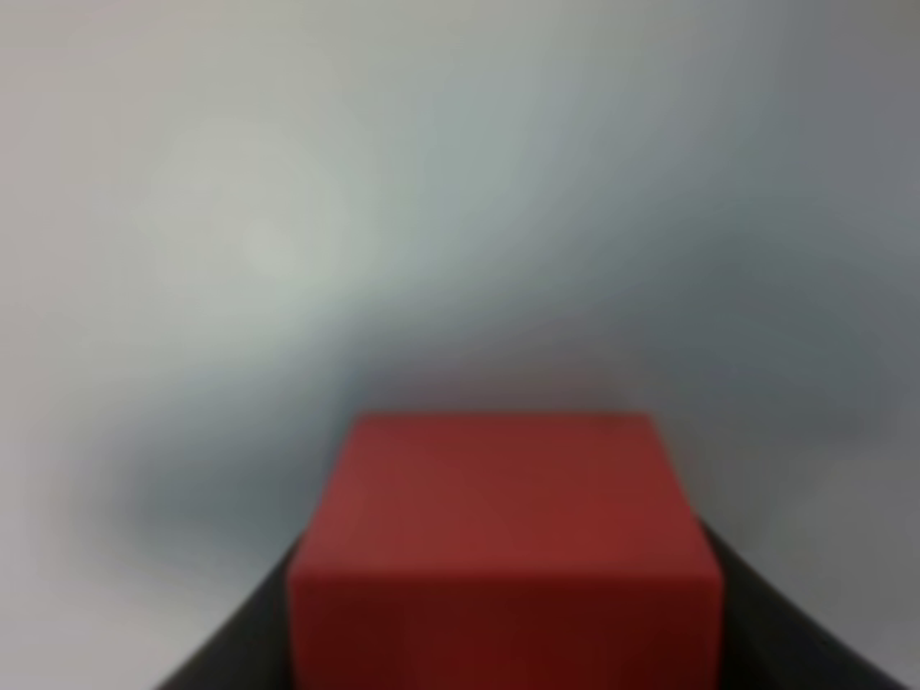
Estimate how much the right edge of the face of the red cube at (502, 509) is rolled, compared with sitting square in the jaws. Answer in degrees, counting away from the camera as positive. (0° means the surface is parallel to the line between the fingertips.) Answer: 0
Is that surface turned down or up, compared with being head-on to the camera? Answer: Up.
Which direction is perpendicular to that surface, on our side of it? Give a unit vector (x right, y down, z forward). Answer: [-0.01, -0.93, -0.37]
